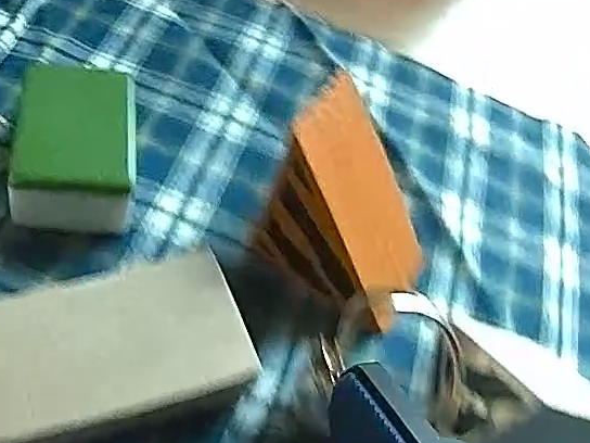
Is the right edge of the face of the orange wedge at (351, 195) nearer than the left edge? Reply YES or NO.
NO
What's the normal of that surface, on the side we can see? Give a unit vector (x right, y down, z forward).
x=0.80, y=-0.03, z=-0.61
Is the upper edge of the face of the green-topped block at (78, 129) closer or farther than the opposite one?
farther
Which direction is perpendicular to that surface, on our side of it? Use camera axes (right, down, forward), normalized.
x=0.30, y=-0.54, z=-0.79
